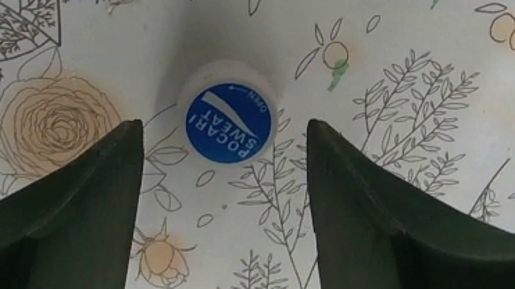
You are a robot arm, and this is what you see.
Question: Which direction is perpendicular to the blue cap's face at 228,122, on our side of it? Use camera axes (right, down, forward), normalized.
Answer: [0.08, 0.40, -0.91]

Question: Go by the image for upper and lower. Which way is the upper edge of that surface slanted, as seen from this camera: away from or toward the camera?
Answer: toward

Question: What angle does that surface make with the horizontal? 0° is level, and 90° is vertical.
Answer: 1 degree

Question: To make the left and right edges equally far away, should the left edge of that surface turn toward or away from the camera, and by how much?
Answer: turn it 2 degrees away from the camera

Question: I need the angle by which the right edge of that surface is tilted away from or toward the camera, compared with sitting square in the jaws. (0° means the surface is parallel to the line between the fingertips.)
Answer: 2 degrees away

